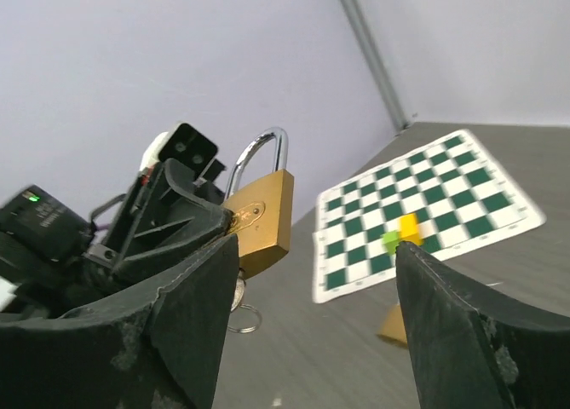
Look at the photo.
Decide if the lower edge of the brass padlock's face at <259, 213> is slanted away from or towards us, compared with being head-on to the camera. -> towards
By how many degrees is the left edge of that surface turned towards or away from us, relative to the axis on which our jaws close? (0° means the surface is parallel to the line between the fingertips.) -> away by 34°
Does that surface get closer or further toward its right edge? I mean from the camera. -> closer
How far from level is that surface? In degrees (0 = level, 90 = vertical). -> 18°
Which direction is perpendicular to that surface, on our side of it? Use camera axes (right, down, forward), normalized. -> (-0.62, -0.52, -0.59)
